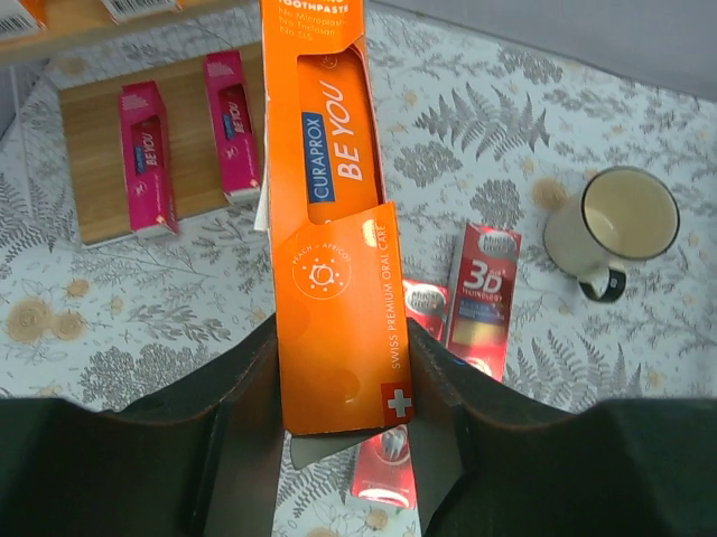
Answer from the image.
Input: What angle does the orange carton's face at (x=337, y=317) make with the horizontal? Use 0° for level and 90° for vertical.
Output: 3 deg
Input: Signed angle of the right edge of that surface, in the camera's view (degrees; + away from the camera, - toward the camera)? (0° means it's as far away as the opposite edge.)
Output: 1
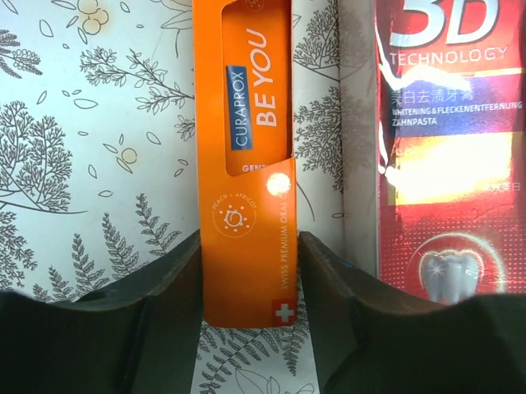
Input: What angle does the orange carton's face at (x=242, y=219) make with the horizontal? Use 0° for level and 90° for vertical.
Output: 4 deg
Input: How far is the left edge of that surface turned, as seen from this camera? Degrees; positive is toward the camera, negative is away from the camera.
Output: 1
